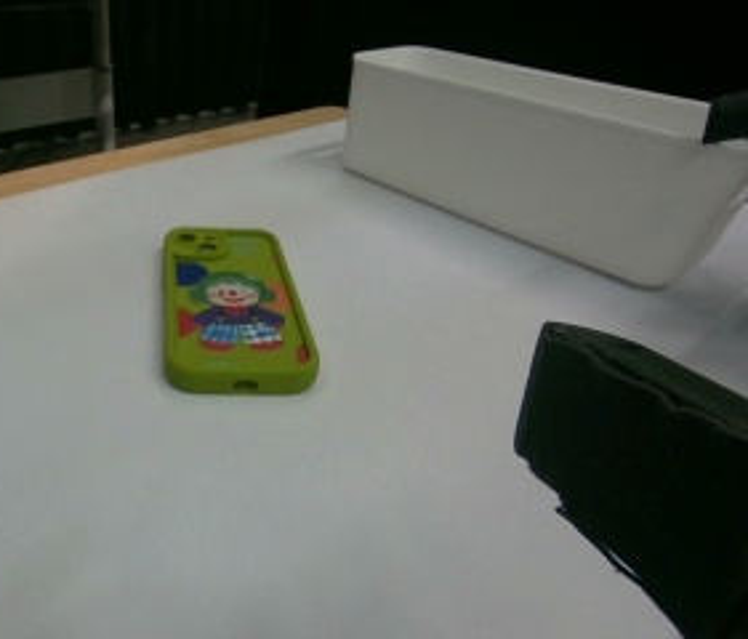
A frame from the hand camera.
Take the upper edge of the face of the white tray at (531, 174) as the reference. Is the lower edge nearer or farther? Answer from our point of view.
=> Farther
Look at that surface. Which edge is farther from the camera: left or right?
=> Left
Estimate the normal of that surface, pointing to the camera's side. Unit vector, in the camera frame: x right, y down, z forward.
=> (-0.61, 0.36, -0.71)
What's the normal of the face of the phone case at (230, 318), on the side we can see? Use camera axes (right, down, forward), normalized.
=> (0.21, -0.81, -0.54)
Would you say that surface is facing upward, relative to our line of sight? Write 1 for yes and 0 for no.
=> 1
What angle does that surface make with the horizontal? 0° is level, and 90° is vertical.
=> 0°
